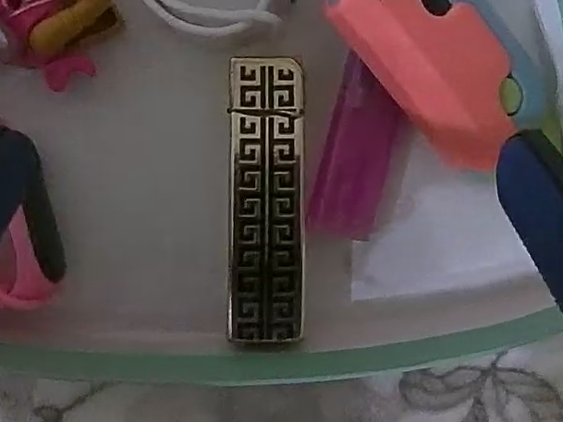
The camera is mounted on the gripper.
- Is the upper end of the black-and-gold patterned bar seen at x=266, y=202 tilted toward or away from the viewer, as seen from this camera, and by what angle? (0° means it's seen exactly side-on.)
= 2° toward
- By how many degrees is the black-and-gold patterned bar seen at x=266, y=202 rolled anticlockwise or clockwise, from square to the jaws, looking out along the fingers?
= 2° clockwise
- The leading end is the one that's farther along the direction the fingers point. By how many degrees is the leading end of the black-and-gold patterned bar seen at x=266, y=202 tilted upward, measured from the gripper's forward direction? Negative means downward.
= 53
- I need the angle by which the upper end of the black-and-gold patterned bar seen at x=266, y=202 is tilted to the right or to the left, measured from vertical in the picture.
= 2° right
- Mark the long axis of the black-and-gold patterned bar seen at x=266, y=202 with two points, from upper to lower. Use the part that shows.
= x=269, y=56 and x=261, y=347
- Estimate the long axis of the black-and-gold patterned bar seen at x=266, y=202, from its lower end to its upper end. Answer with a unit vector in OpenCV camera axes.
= (0.02, -1.00, -0.05)
